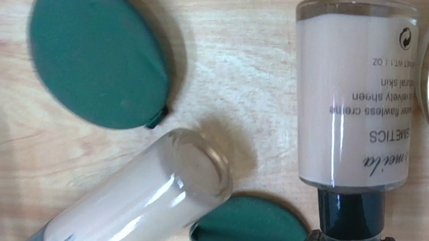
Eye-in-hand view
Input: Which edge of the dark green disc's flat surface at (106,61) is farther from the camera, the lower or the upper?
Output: Lower
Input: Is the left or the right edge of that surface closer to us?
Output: Right
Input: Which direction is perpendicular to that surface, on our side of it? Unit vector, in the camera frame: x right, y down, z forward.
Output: x=-0.41, y=0.26, z=-0.87
